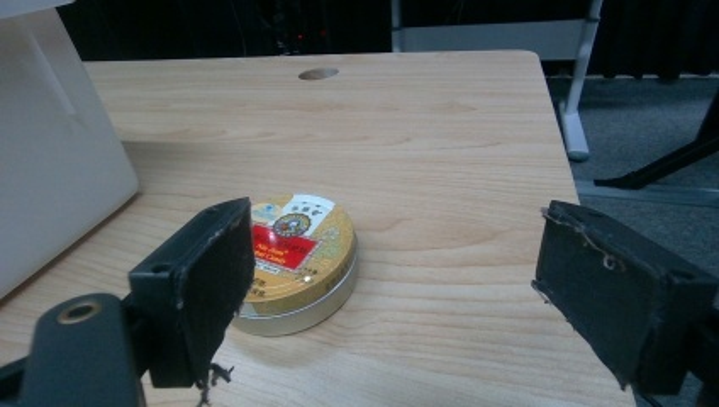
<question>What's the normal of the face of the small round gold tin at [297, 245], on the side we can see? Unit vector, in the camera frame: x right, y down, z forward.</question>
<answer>x=-0.09, y=-0.80, z=-0.59</answer>
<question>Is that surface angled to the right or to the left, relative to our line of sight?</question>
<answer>left</answer>
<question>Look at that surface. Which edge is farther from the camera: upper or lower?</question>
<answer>the upper edge</answer>
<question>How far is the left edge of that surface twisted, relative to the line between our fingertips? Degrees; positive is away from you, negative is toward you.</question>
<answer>6</answer>
